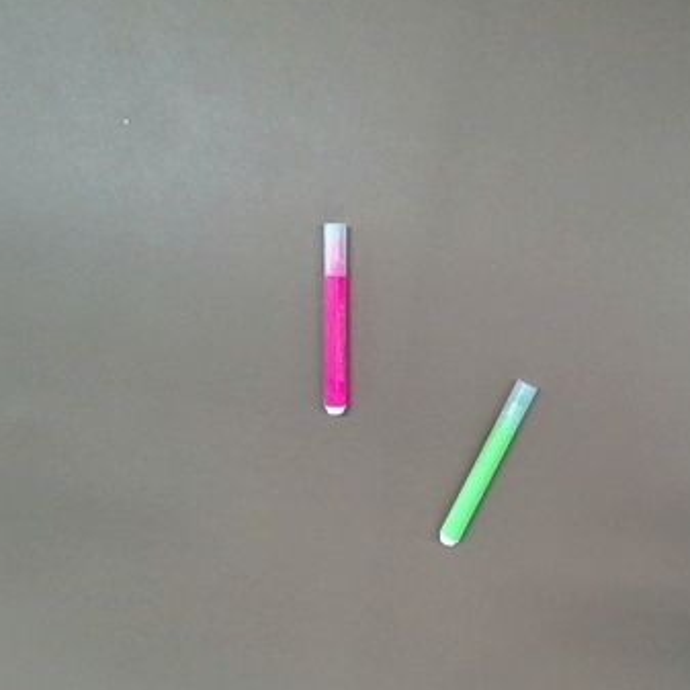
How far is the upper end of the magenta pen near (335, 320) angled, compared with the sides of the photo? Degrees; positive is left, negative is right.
0

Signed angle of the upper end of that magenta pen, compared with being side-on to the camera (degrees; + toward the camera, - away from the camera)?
4

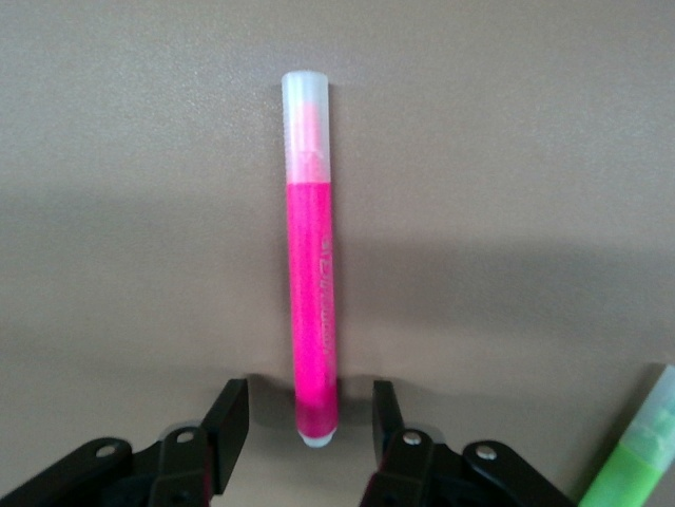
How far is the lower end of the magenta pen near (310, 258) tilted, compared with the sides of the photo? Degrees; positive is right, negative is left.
2

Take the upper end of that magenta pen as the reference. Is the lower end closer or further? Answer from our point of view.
Further

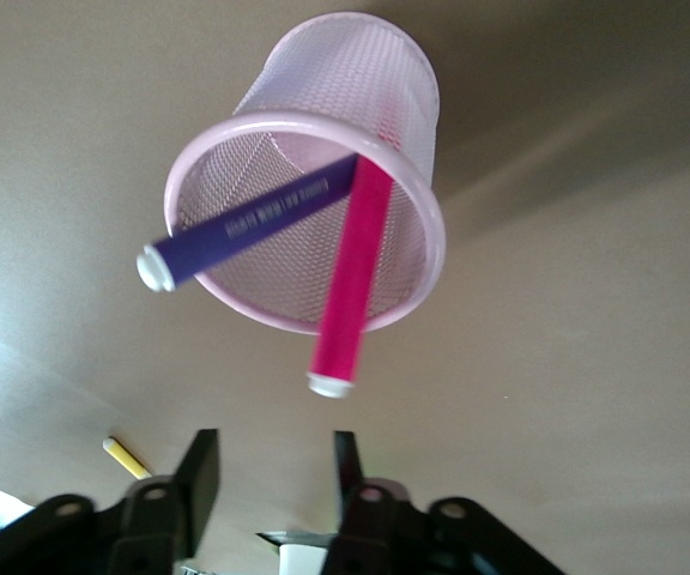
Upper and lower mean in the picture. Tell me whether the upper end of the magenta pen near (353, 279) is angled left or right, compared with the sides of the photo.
Right

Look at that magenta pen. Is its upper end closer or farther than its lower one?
Farther

